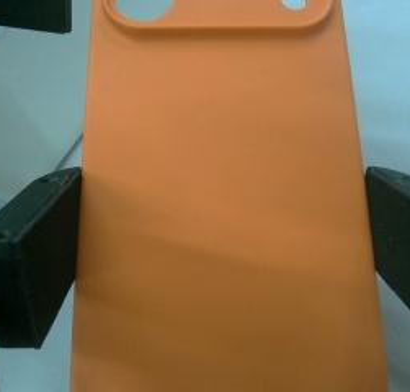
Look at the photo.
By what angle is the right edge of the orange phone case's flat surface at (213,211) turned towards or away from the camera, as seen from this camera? Away from the camera by 1 deg.
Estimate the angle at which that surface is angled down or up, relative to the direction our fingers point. Up by 27 deg.
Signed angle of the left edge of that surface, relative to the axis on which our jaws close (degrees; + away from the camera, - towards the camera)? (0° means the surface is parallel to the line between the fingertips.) 2
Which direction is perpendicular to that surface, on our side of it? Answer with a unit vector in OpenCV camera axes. [0.00, -0.18, -0.98]
